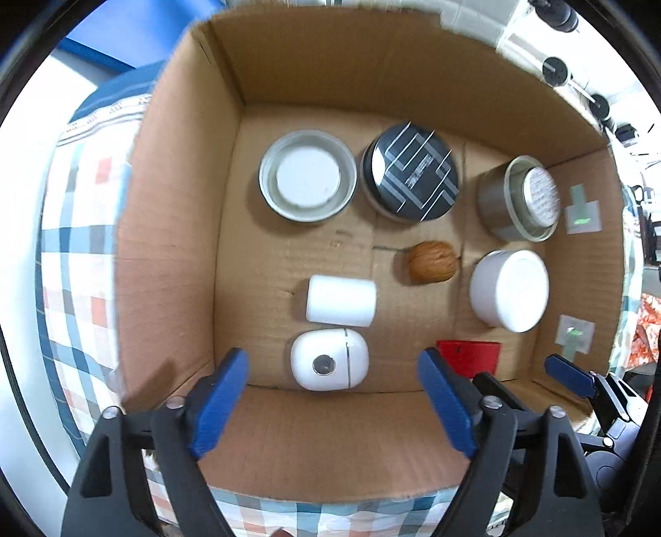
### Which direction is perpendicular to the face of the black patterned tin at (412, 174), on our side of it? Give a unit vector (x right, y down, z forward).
(0.18, 0.13, -0.97)

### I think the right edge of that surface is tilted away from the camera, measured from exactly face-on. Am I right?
Yes

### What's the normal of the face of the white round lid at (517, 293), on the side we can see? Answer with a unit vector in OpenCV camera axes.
(0.04, -0.01, -1.00)

